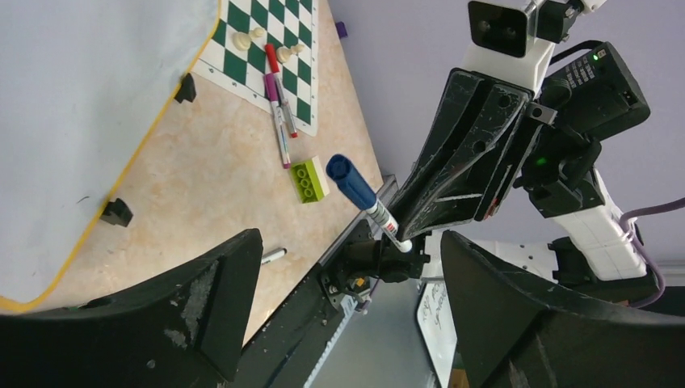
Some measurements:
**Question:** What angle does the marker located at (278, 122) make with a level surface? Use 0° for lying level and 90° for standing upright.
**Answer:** 2°

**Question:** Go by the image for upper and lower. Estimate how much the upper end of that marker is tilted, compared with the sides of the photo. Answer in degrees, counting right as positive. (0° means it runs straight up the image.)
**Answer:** -12

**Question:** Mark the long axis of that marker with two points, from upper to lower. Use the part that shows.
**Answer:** (268, 73) and (288, 168)

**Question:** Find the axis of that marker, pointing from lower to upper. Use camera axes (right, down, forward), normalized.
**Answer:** [-0.19, -0.98, -0.11]

